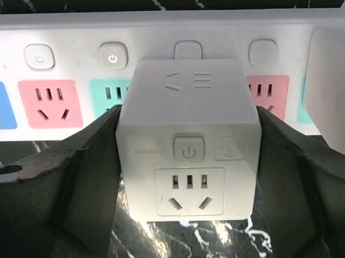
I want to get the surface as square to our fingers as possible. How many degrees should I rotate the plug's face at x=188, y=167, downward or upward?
Turn it downward by 27°
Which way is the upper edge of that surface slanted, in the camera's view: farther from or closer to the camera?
Closer to the camera
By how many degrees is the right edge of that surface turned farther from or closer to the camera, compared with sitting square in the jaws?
Farther from the camera by 1°
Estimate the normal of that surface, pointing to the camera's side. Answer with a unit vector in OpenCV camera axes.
x=-0.04, y=0.55, z=-0.83
